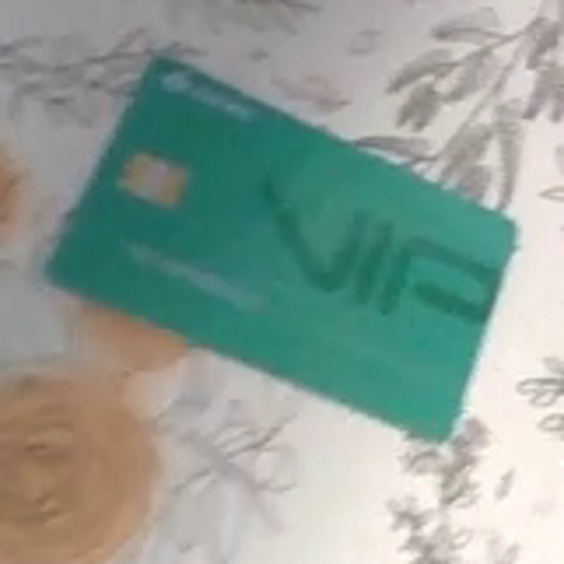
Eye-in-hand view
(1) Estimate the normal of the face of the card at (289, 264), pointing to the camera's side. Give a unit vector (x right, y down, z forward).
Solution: x=0.26, y=-0.29, z=-0.92
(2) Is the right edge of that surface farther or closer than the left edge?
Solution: Farther.
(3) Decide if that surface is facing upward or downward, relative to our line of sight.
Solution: Upward.
